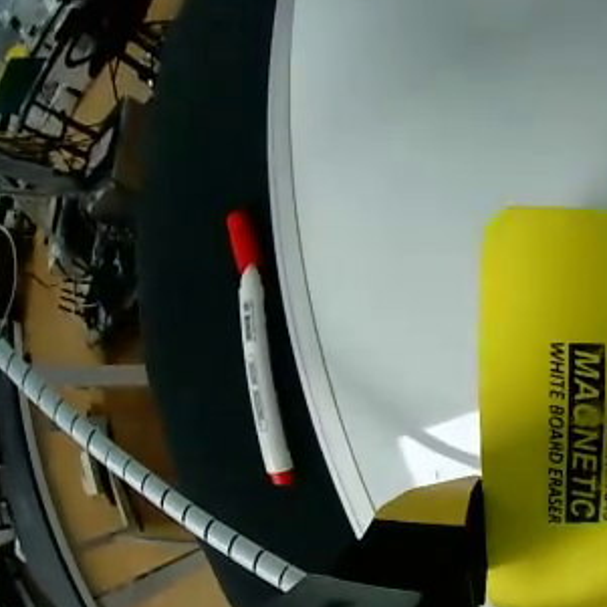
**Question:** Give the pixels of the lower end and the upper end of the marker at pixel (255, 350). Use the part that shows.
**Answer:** (285, 485) and (248, 211)

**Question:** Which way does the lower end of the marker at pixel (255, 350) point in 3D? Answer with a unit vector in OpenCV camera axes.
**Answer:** (0.12, 0.97, -0.22)

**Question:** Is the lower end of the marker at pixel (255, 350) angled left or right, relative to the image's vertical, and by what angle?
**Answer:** right by 8 degrees

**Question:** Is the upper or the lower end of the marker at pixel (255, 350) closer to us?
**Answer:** the lower end

